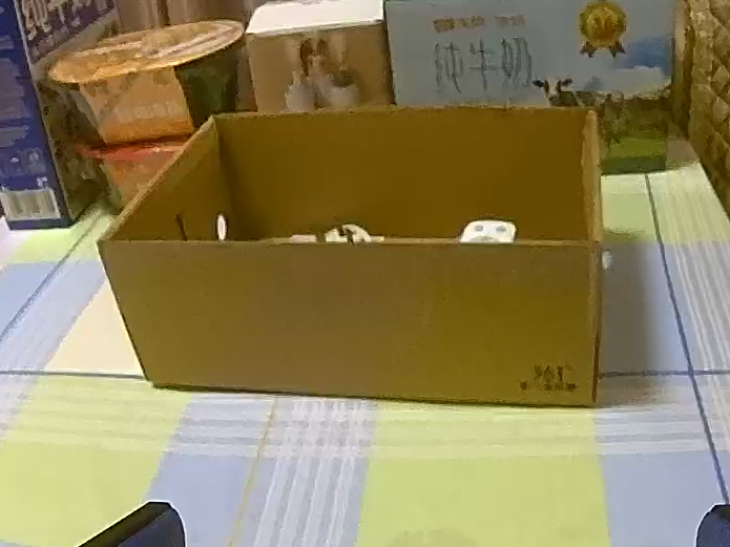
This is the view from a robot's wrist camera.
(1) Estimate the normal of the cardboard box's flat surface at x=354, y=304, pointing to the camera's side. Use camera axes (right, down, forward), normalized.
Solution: [-0.22, 0.57, -0.79]
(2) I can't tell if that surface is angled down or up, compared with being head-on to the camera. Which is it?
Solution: Down.
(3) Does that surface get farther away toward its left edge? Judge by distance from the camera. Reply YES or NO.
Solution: YES
